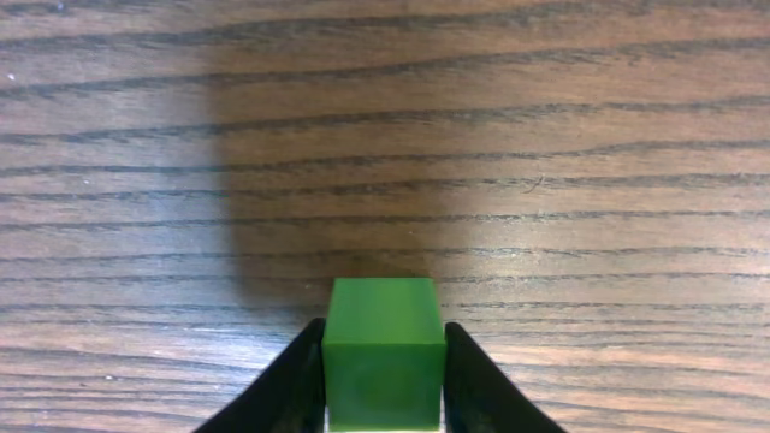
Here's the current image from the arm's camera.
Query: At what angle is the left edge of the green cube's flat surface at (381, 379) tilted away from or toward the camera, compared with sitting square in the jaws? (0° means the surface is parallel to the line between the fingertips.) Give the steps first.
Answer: Normal (right, down, forward): x=0.01, y=0.24, z=-0.97
Line between the fingertips: x=1.00, y=0.02, z=0.00
Result: Toward by 1 degree
